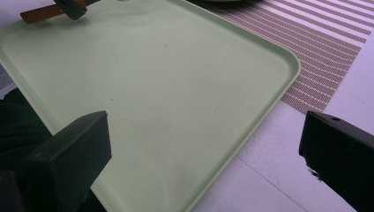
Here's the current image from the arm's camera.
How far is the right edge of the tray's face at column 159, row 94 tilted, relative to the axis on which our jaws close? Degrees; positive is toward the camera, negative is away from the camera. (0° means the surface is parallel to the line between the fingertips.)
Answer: 3
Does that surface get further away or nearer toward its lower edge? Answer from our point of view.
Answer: nearer
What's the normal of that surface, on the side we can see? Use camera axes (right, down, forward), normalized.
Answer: [-0.04, -0.54, -0.84]
